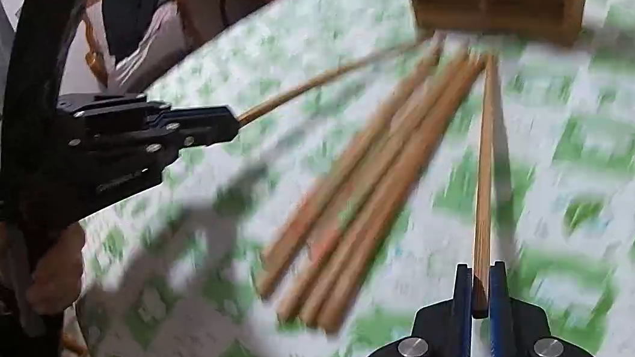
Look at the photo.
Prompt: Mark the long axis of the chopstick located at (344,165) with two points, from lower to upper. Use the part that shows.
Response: (255,292) and (445,46)

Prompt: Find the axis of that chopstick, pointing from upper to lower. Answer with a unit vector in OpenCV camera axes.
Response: x=-0.57, y=0.71, z=-0.42

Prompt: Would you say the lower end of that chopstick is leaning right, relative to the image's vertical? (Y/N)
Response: N

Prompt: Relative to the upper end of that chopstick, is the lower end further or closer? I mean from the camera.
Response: closer

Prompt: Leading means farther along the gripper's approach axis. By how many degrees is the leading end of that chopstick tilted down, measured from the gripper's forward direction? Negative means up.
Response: -34

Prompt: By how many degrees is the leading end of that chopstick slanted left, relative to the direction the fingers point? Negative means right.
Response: -23

